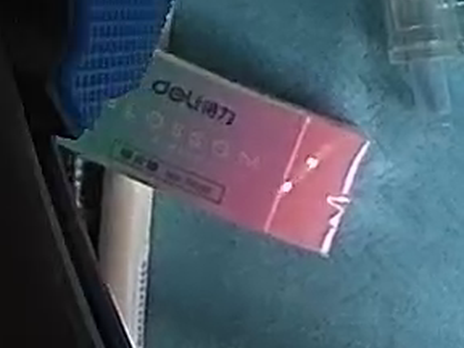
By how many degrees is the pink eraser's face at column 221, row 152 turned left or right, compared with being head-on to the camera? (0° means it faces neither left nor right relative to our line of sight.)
Left by 10°.
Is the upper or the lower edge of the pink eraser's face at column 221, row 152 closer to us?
Upper.
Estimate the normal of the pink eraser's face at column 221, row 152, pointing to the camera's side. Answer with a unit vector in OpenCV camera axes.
[-0.15, 0.17, -0.97]
